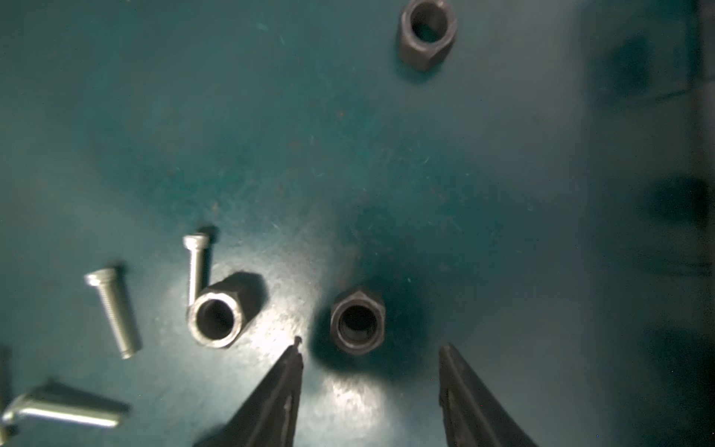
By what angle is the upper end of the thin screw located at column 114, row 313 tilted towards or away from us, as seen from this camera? towards by 7°
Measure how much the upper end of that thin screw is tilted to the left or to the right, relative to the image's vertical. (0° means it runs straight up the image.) left by 20°
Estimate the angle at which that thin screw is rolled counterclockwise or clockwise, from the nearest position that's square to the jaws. CCW by 16°
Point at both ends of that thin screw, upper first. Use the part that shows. column 99, row 270 and column 130, row 357
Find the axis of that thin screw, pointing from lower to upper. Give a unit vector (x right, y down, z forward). x=-0.27, y=-0.96, z=-0.10
